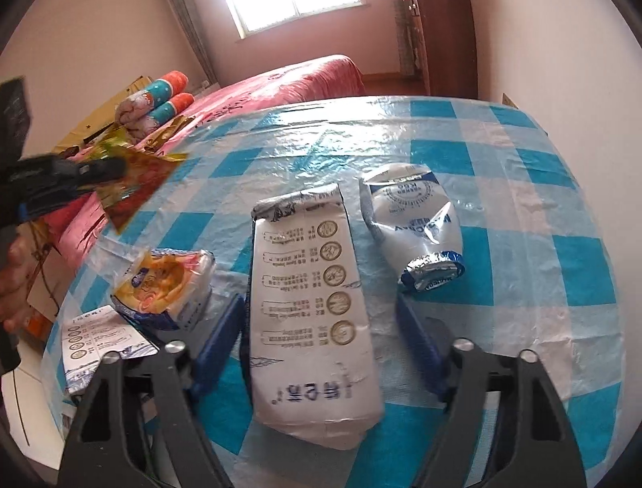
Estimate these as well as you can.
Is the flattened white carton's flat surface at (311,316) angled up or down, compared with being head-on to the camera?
up

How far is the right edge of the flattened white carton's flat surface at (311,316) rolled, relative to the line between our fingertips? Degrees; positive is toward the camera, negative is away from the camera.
7

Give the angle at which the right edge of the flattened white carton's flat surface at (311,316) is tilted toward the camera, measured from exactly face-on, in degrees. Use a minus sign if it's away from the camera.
10

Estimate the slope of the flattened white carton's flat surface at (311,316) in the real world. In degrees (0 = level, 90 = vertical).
7°

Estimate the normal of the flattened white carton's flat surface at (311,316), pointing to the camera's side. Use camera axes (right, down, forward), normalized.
x=-0.12, y=-0.58, z=-0.81

